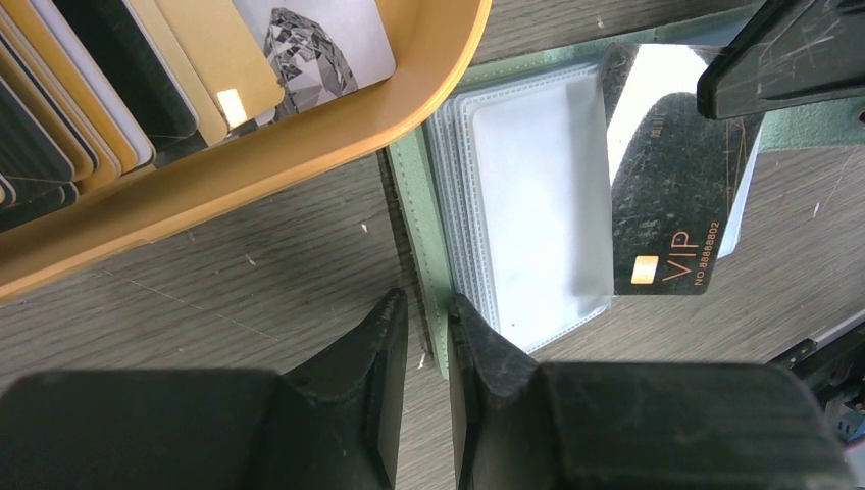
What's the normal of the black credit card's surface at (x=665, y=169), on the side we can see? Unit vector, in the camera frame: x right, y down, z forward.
(0.00, 0.38, -0.92)
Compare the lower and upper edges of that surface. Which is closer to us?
upper
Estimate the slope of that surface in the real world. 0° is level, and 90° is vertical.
23°
